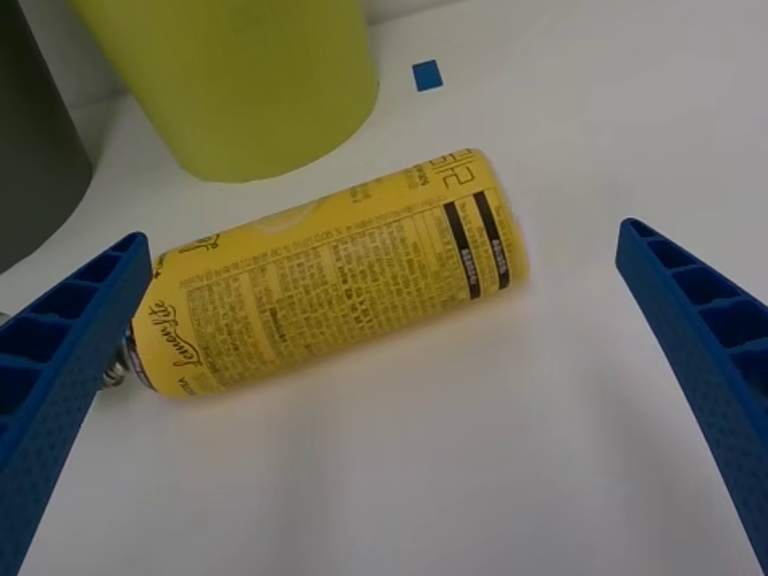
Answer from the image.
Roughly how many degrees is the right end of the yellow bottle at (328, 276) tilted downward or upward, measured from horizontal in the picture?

22° upward

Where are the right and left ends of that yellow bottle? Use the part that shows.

(509, 203) and (125, 357)

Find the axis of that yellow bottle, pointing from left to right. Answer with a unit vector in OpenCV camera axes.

[0.93, -0.36, -0.03]

